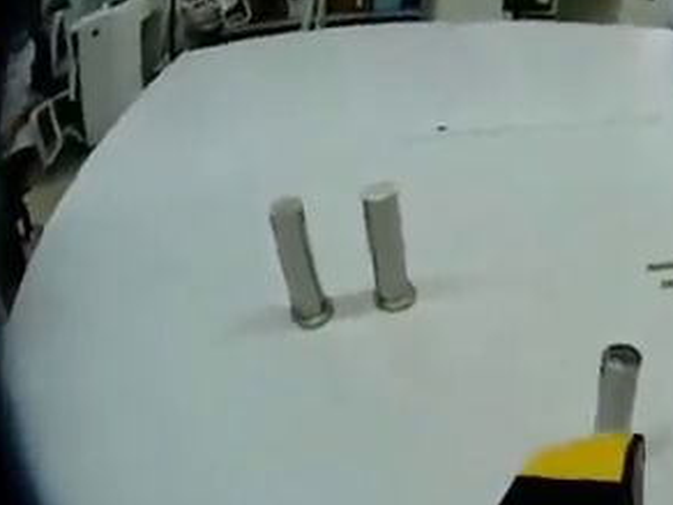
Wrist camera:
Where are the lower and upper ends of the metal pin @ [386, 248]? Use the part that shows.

[398, 310] and [379, 184]

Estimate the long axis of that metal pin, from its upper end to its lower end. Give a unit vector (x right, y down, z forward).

x=0.19, y=0.82, z=0.53

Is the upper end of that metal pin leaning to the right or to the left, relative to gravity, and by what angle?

1 deg left.

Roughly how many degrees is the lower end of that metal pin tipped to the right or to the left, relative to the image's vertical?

9 deg right.

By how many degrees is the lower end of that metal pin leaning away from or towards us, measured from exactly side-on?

33 deg away.

